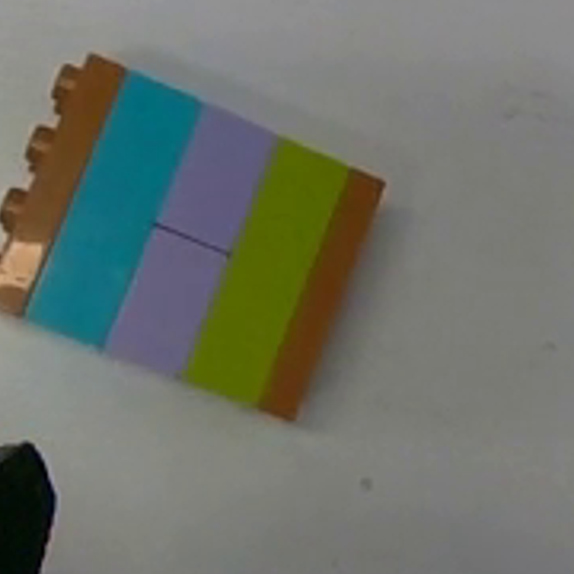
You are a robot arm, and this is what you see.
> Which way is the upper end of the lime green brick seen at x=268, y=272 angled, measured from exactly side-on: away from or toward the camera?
away
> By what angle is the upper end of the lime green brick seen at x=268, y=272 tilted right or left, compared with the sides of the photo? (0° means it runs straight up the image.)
right by 22°
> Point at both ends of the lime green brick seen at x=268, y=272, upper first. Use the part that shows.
x=317, y=152 and x=218, y=393
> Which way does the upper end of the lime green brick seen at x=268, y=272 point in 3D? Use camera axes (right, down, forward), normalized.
x=0.37, y=-0.92, z=0.13
